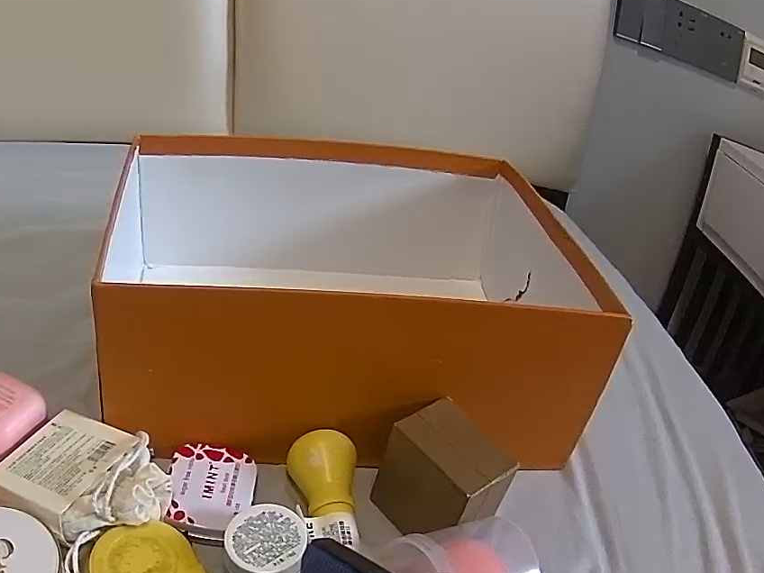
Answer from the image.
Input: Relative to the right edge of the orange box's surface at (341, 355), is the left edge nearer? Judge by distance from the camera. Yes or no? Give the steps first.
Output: Normal (right, down, forward): [0.19, 0.52, -0.83]
Result: Yes.
